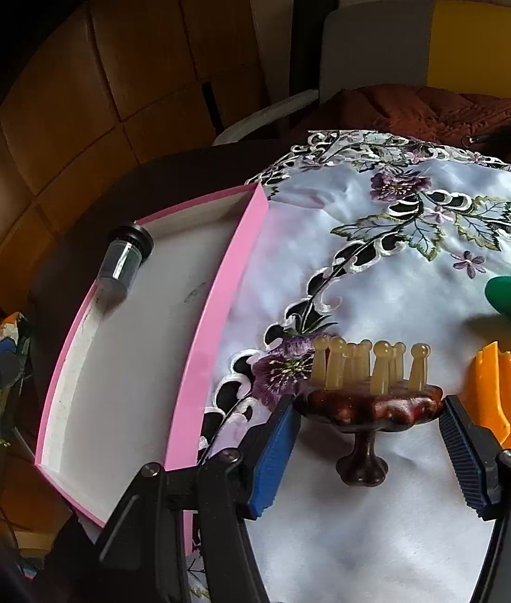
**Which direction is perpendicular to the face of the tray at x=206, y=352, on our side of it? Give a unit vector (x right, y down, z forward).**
x=0.94, y=0.00, z=-0.35

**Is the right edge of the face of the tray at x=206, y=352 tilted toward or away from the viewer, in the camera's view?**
Away from the viewer.

